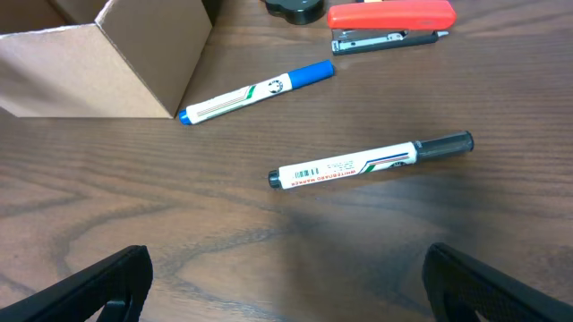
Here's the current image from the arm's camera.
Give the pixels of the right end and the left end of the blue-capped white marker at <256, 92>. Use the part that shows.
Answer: <333, 66> and <179, 119>
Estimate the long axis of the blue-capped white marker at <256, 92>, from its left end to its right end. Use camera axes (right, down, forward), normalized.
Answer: (0.95, -0.33, 0.01)
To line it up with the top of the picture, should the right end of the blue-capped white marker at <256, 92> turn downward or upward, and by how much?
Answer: Turn it 19° down.
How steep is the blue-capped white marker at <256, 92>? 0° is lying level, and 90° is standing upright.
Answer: 0°.
